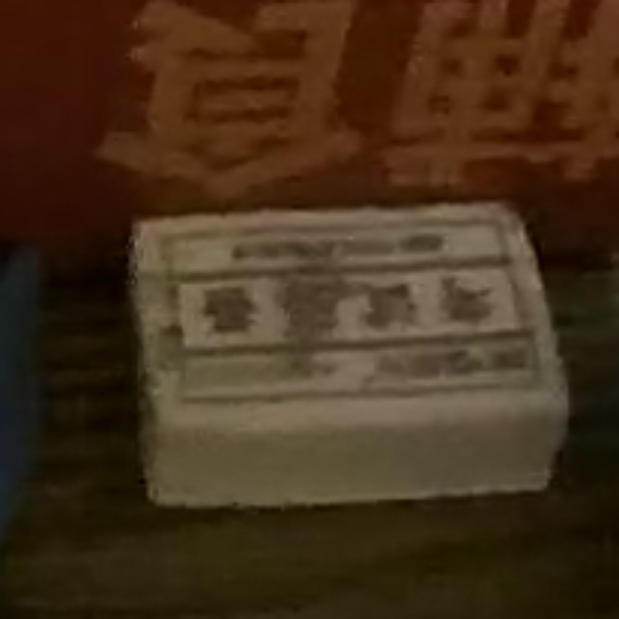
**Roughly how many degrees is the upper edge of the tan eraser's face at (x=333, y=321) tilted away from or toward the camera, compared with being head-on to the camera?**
39° away from the camera.

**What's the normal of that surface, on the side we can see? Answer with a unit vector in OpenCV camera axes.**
x=0.05, y=-0.63, z=-0.78

